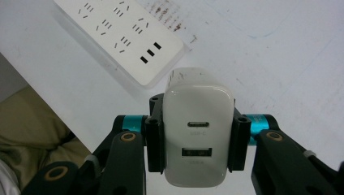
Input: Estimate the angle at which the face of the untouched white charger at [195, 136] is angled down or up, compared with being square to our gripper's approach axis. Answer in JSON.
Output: {"direction": "none", "degrees": 0}
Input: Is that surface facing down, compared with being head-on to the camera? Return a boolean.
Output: True
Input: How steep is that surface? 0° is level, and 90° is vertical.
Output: 25 degrees.
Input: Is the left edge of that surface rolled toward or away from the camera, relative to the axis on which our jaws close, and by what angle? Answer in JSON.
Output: {"direction": "away", "degrees": 1}
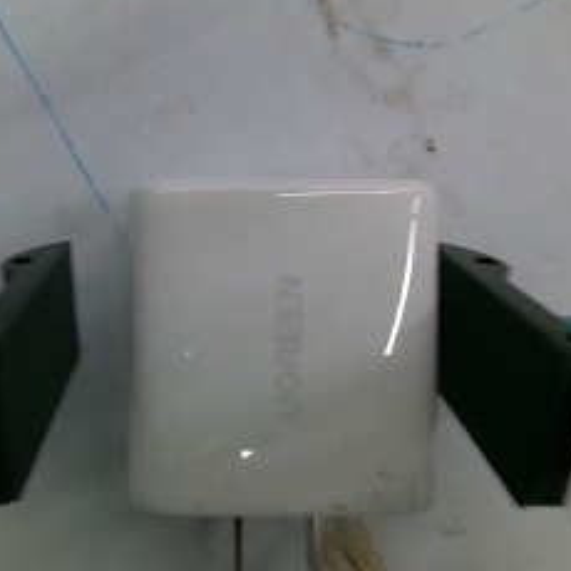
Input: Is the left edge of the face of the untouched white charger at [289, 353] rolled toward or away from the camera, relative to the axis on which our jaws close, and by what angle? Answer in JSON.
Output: {"direction": "away", "degrees": 2}
